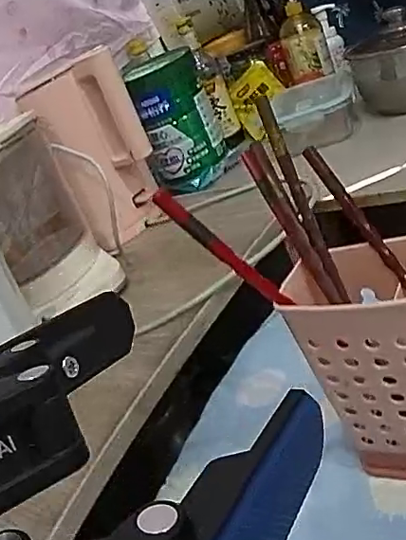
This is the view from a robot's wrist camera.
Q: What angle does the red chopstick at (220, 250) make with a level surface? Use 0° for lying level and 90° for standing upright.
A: 69 deg
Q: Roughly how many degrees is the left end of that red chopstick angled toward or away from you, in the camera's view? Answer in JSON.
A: {"direction": "toward", "degrees": 22}
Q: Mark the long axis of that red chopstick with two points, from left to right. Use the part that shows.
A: (154, 191) and (289, 307)
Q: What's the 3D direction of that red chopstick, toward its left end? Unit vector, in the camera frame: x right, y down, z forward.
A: x=-0.74, y=-0.57, z=-0.36
